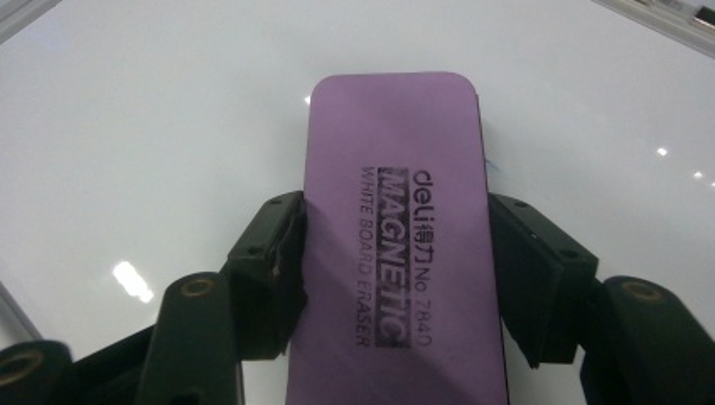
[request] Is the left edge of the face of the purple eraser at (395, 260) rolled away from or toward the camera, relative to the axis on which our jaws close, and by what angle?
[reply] away by 5 degrees
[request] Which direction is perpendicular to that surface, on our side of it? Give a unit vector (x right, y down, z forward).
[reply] (-0.08, -0.26, -0.96)
